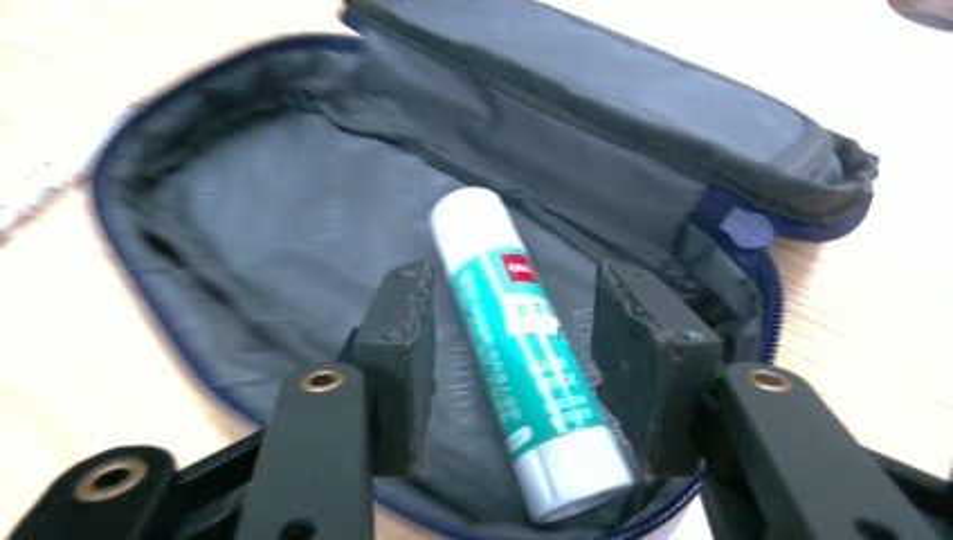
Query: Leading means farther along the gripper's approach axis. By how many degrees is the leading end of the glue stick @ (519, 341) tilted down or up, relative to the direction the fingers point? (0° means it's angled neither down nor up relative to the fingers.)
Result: 41 degrees up
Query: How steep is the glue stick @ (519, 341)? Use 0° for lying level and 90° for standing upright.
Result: 2 degrees
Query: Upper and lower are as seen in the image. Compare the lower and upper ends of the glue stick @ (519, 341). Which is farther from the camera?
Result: The upper end
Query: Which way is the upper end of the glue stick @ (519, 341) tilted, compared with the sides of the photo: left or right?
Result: Left
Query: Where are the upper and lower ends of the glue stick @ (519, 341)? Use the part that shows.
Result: (458, 190) and (586, 509)
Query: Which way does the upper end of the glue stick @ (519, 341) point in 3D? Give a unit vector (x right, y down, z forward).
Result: [-0.31, -0.82, 0.49]
